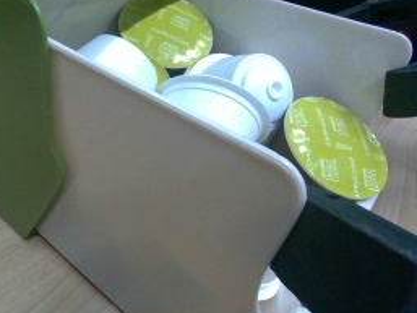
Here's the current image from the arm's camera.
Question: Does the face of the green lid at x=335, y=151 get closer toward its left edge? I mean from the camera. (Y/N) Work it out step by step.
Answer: Normal (right, down, forward): x=0.43, y=-0.48, z=-0.76
Result: Y

